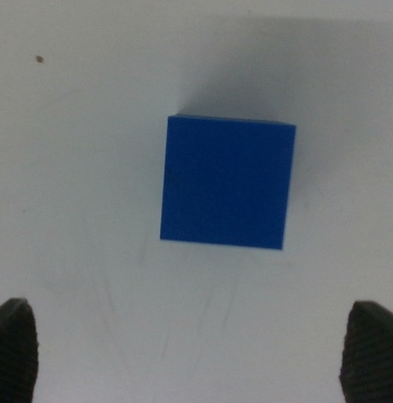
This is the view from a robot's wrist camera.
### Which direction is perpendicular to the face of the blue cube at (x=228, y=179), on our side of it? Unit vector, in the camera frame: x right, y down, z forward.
x=-0.01, y=0.12, z=-0.99

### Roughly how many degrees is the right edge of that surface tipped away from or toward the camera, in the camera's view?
3 degrees away

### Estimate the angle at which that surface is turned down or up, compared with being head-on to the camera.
4 degrees down

